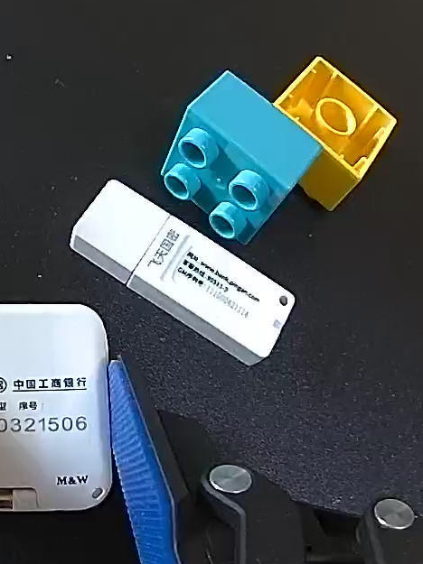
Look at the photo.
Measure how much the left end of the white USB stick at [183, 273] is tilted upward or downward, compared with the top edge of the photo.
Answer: 34 deg up
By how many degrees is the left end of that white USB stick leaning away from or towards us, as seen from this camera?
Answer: 2 deg towards
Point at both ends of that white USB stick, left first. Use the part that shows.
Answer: [85, 208] and [279, 339]
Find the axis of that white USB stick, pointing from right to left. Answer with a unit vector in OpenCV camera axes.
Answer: (-0.83, -0.56, -0.08)
